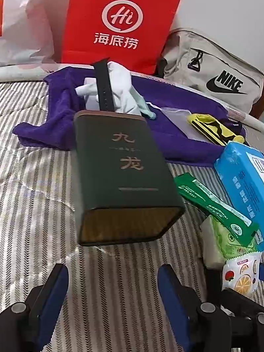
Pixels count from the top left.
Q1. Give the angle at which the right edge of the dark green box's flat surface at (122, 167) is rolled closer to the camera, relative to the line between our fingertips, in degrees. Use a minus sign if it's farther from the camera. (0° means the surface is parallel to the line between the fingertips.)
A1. -11

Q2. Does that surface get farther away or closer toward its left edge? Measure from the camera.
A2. Closer.

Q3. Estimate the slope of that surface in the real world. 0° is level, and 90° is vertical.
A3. 2°.

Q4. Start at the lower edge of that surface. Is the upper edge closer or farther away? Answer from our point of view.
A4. Farther away.

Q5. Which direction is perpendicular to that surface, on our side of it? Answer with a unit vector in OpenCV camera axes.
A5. (0.27, -0.65, -0.71)

